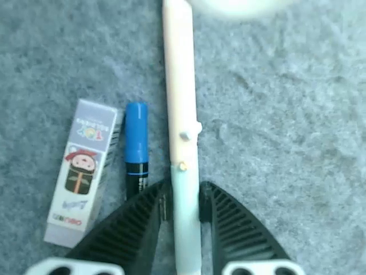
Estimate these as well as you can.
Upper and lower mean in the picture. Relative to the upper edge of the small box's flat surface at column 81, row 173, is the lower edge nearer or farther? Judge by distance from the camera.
farther

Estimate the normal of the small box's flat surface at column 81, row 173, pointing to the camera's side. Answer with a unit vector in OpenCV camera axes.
[0.01, 0.09, -1.00]

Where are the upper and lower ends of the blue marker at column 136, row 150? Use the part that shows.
column 137, row 102 and column 136, row 199

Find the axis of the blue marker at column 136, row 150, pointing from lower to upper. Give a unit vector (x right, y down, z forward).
[0.04, -0.99, -0.15]

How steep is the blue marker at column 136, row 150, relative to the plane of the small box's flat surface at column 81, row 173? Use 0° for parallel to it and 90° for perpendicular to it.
4°

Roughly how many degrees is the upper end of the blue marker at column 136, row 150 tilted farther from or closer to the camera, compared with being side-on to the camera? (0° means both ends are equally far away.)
closer by 12°

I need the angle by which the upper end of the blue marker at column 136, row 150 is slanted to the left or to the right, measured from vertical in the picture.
0°

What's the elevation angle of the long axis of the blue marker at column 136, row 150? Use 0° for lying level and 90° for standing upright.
3°

